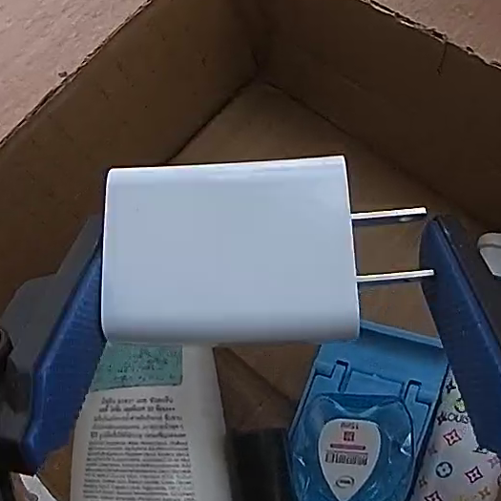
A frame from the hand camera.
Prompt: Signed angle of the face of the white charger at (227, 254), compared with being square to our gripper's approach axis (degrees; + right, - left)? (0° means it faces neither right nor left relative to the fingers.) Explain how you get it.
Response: Normal (right, down, forward): (-0.06, -0.22, -0.97)
Fingers: (0.03, -0.53, 0.85)
Result: -2

